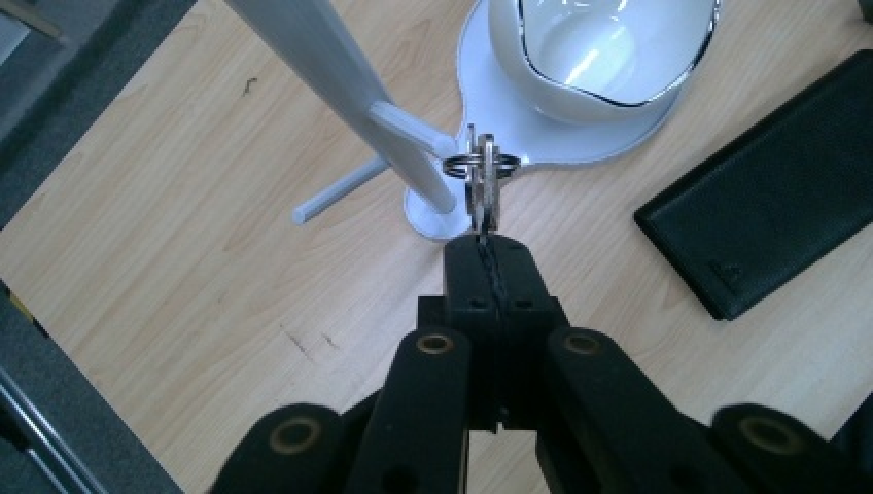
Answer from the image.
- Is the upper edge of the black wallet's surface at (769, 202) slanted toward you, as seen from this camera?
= No
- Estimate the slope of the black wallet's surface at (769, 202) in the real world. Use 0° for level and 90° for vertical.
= 0°
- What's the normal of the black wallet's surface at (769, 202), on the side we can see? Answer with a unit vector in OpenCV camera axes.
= x=-0.15, y=-0.11, z=-0.98
